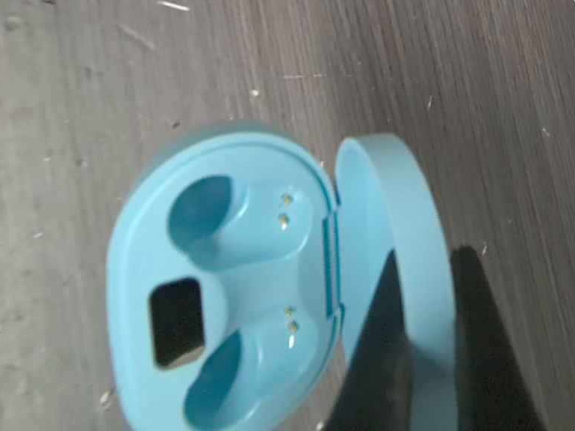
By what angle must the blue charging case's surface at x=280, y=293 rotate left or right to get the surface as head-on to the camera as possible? turn it 11° left
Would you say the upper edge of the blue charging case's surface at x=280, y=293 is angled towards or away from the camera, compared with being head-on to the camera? towards
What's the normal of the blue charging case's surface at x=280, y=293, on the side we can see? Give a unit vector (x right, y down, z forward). x=0.17, y=0.33, z=-0.93
